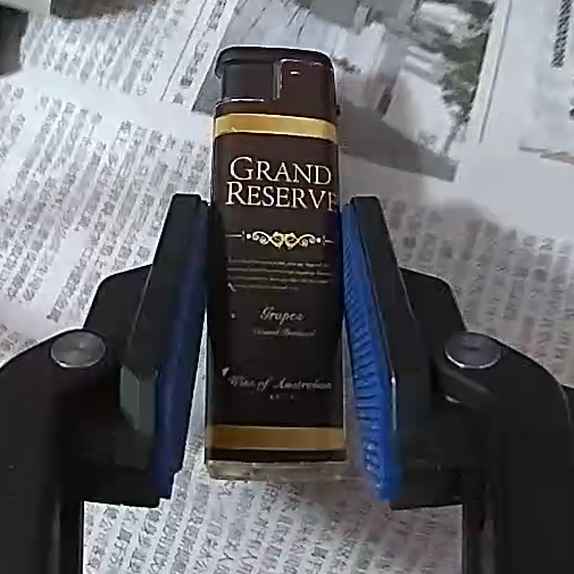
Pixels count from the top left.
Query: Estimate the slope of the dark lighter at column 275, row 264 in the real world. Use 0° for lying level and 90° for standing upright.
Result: 3 degrees
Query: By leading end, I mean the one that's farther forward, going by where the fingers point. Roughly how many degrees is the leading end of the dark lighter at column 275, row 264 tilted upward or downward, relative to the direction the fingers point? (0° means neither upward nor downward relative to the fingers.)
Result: 44 degrees upward
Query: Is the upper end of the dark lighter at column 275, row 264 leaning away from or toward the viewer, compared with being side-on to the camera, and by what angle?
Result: 14 degrees away from the viewer
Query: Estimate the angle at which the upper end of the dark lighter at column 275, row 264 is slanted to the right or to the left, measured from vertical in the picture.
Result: 0 degrees
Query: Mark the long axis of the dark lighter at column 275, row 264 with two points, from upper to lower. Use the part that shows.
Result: column 275, row 46 and column 275, row 480
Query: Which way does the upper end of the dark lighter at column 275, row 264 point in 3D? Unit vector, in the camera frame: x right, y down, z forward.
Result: (-0.01, -0.98, 0.19)
